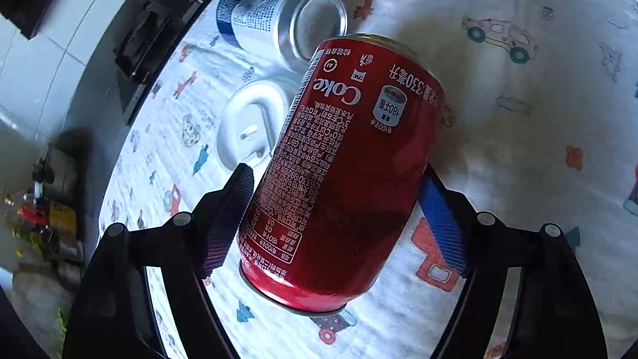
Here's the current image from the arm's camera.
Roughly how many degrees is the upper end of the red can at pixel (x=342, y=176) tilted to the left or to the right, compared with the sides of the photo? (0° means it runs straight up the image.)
19° to the right
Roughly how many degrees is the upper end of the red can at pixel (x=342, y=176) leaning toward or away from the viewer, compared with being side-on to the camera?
4° toward the viewer
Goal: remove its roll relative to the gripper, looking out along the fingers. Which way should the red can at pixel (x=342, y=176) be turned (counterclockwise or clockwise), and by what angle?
Turn it 21° counterclockwise
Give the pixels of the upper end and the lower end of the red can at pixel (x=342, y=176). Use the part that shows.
(x=387, y=38) and (x=291, y=310)
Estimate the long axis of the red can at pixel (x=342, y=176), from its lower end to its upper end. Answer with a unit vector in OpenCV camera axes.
(0.33, -0.94, -0.09)
